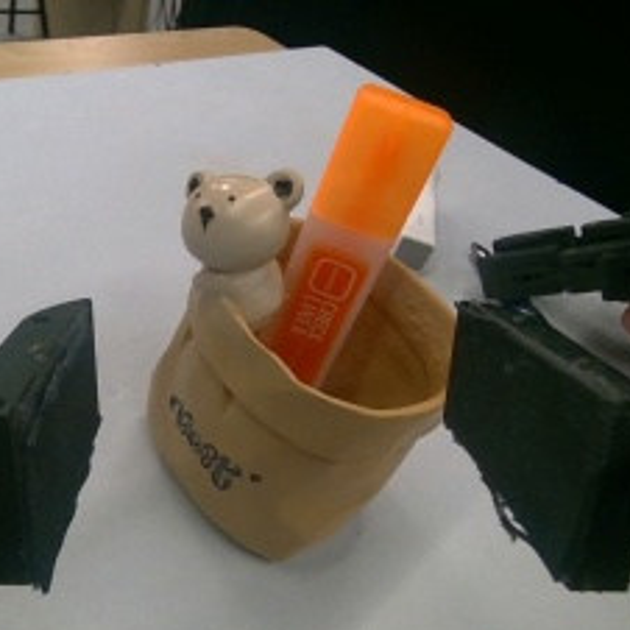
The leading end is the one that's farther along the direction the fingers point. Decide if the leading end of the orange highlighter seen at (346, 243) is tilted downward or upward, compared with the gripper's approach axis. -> downward
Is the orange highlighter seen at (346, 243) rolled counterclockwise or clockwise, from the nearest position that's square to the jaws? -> clockwise
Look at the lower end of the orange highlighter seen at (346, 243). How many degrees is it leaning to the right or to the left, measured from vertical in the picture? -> to the left by 24°
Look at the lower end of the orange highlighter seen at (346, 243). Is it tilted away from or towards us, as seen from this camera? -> away from us
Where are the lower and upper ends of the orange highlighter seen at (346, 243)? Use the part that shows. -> (287, 375) and (410, 96)
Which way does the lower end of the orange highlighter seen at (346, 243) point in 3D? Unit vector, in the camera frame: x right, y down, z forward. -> x=-0.35, y=0.80, z=0.48
